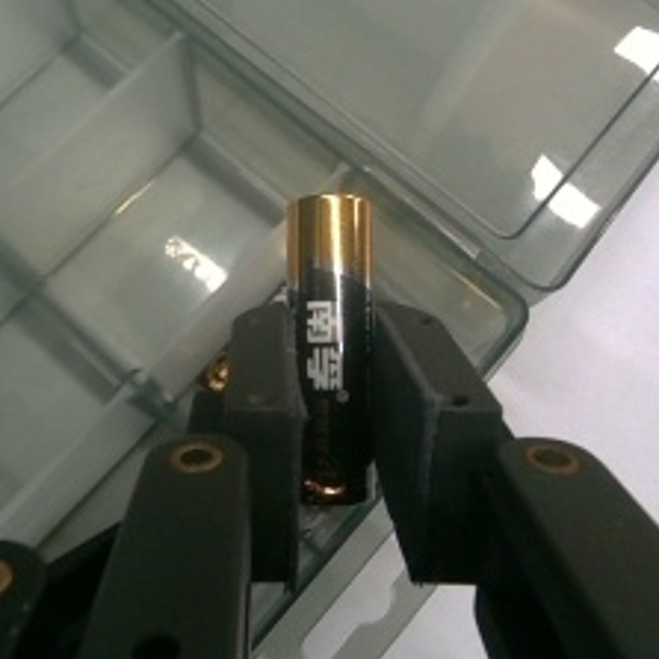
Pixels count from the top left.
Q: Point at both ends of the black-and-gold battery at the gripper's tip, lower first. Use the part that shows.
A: x=338, y=503 and x=329, y=195
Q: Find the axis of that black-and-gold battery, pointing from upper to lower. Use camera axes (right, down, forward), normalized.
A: [0.03, 1.00, -0.04]
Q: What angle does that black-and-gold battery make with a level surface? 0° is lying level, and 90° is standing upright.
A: 10 deg
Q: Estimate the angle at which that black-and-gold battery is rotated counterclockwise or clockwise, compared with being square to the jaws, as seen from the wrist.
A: 2 deg CCW
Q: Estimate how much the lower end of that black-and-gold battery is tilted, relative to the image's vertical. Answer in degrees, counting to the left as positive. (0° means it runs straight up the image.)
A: -2
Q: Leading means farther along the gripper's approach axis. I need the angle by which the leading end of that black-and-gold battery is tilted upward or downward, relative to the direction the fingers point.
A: 70 deg up
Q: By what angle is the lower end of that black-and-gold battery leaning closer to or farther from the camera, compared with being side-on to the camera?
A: 1 deg closer
